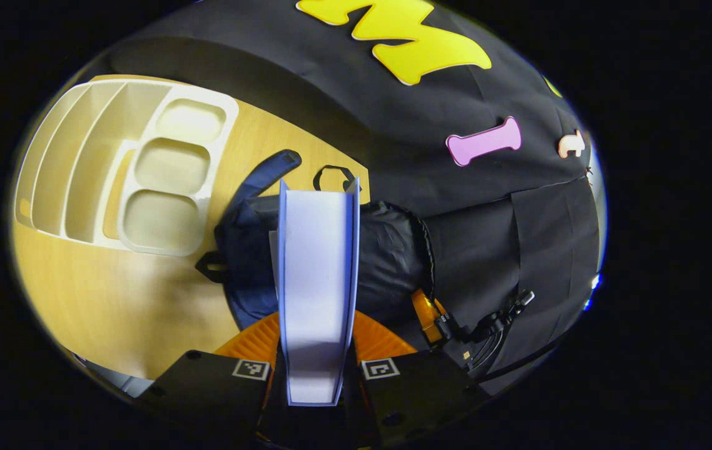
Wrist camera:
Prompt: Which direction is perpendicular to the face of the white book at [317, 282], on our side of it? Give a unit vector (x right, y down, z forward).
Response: (0.22, -0.04, -0.97)

